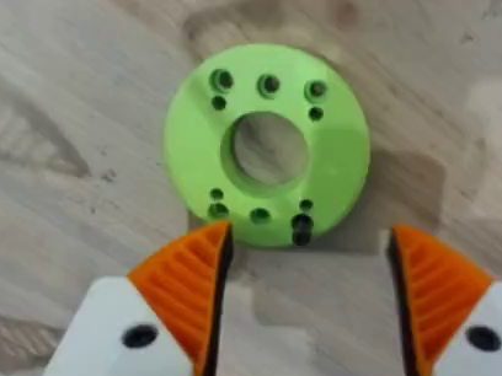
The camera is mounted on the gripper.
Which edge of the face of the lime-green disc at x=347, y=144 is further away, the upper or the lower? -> lower
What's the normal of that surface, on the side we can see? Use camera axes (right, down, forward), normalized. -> x=-0.14, y=0.31, z=-0.94
